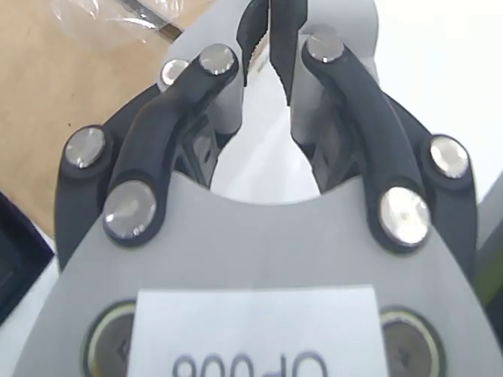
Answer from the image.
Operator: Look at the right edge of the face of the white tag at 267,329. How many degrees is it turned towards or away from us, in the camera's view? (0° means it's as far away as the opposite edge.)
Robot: 0°.
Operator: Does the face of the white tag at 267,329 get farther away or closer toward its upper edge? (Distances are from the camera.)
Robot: Farther away.
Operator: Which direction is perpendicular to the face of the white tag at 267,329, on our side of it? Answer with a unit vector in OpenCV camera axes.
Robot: [-0.04, -0.40, -0.92]
